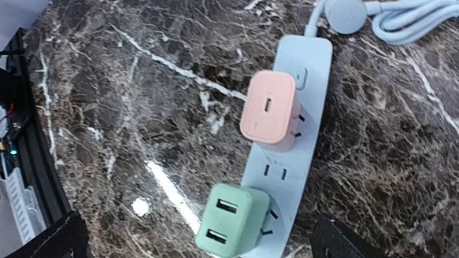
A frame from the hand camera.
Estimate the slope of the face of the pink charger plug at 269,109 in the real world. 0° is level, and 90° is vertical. 0°
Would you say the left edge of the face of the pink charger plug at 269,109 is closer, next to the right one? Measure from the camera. nope
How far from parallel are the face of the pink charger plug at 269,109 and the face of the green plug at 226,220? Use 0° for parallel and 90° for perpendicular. 4°
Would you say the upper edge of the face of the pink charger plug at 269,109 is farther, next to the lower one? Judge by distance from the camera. yep
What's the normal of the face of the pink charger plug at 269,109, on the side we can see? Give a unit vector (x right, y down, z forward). (-0.32, -0.25, -0.92)
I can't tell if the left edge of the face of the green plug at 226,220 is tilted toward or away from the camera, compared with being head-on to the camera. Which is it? away from the camera
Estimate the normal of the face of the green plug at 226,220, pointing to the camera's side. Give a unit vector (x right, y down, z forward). (-0.38, -0.25, -0.89)
